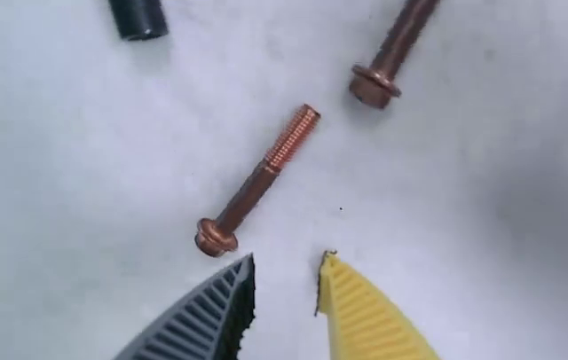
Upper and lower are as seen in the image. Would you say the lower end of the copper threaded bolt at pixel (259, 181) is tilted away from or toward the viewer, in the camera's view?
away

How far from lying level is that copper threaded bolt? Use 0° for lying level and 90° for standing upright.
2 degrees

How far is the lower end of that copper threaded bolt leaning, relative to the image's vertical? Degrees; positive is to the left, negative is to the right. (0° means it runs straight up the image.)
38

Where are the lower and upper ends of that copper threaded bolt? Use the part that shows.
(204, 252) and (314, 110)

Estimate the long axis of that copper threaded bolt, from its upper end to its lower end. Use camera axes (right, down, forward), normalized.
x=-0.61, y=0.76, z=0.24

